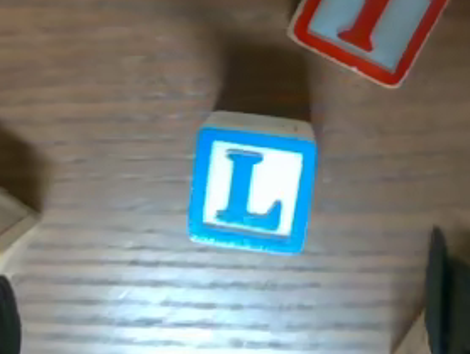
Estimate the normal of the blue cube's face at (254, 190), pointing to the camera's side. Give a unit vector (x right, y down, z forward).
[-0.10, 0.26, -0.96]

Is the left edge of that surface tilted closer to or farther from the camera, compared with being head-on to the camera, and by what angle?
4° farther

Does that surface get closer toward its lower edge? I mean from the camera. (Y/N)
N

